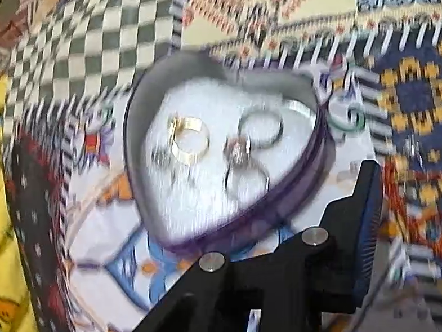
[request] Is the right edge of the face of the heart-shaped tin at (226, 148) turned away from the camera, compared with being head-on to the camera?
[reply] nope
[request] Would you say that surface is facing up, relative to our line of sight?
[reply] yep
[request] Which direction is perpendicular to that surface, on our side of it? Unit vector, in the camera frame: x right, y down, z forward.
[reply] (-0.33, -0.44, -0.83)
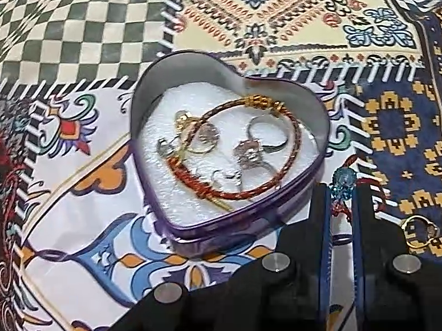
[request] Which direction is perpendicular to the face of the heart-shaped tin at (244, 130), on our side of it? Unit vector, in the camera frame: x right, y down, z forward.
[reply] (0.00, -0.56, -0.83)
